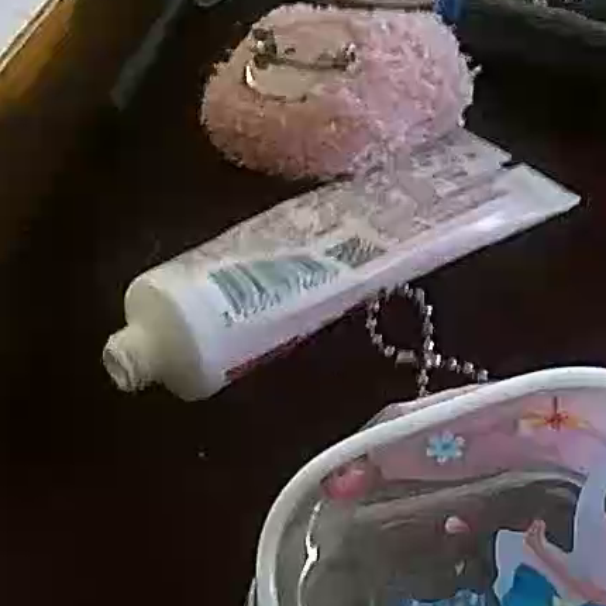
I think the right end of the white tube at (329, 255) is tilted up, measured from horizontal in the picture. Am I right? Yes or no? yes
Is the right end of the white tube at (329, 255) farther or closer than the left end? farther
